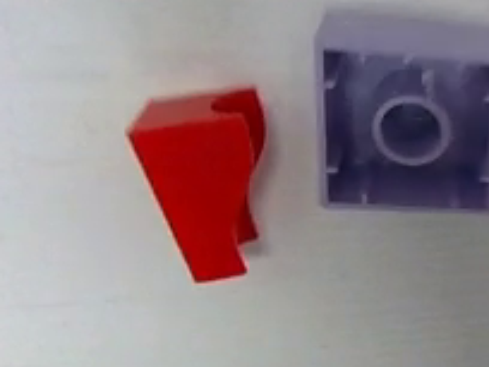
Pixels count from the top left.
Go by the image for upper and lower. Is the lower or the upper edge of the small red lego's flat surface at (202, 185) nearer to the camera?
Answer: upper
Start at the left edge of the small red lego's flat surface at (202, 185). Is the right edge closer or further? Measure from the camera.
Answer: closer
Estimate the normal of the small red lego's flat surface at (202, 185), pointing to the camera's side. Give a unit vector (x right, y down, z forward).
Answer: [-0.19, 0.42, -0.89]
